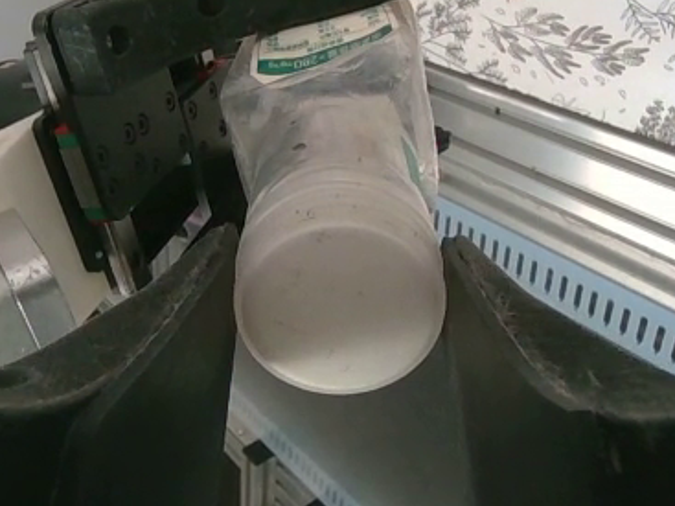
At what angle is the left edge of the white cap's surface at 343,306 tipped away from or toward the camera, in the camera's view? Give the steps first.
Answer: Normal (right, down, forward): x=-0.02, y=0.46, z=-0.89
Result: 1 degree away.
